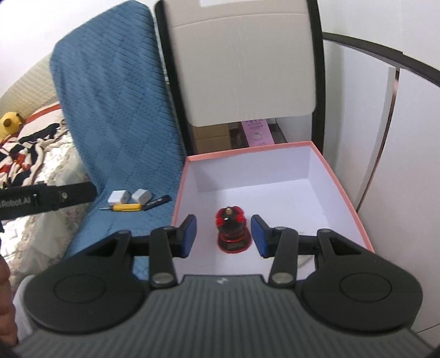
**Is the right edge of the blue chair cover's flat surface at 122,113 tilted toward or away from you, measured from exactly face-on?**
toward me

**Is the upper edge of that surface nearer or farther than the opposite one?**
nearer

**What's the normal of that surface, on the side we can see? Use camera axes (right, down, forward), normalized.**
x=-0.12, y=0.59, z=-0.80

